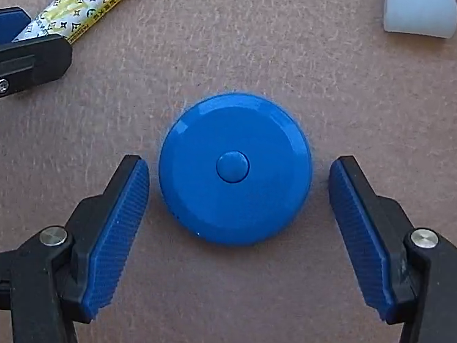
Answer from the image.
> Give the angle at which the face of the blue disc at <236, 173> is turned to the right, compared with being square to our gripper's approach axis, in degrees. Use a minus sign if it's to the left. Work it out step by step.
Normal (right, down, forward): x=-0.11, y=0.03, z=-0.99
Fingers: x=0.02, y=-0.51, z=0.86
Result: -6
